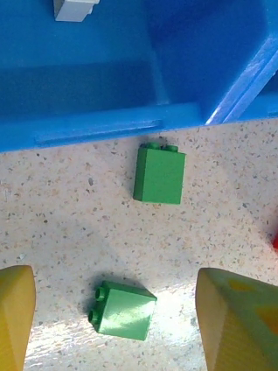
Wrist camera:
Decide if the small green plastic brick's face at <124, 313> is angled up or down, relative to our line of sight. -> Down
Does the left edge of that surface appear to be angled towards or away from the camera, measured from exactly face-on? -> Towards
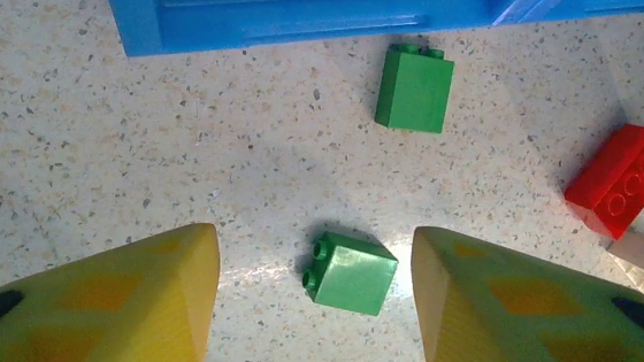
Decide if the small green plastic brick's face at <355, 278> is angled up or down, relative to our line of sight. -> Down
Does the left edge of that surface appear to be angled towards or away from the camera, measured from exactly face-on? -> Towards
